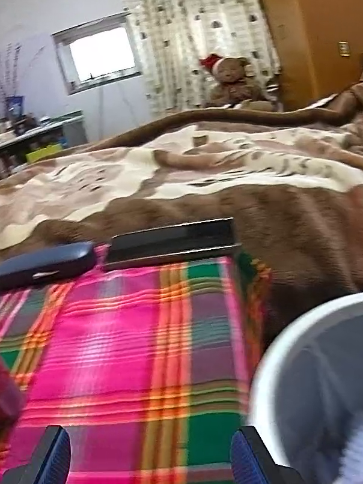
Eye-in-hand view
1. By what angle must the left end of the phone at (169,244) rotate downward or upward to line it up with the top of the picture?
Turn it upward by 8 degrees
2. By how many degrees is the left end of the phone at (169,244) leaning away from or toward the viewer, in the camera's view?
Away from the viewer by 7 degrees
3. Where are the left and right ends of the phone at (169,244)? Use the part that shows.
(100,256) and (238,235)
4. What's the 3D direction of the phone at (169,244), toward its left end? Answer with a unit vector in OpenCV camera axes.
x=-0.98, y=0.15, z=0.09
